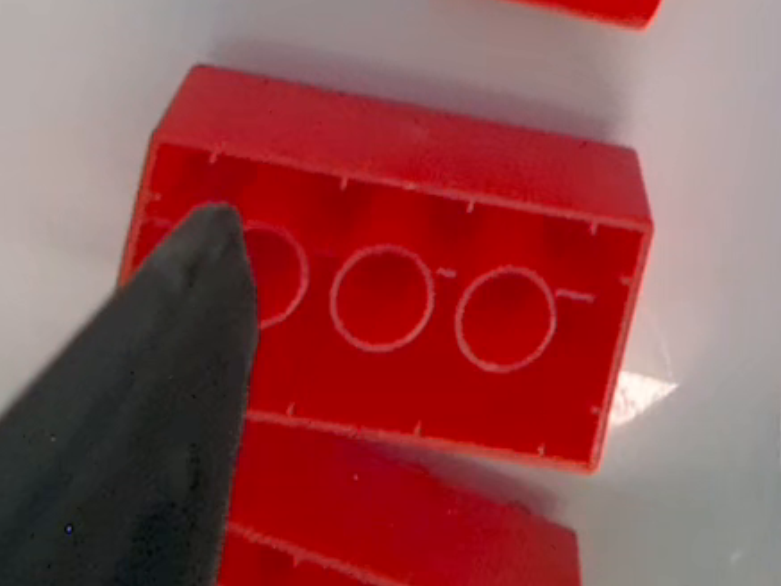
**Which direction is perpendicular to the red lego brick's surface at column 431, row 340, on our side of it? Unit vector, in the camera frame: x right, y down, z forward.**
x=-0.06, y=0.51, z=-0.86

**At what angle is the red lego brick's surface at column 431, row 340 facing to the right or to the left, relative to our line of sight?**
Left by 2°

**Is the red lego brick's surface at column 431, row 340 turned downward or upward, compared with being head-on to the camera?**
Down

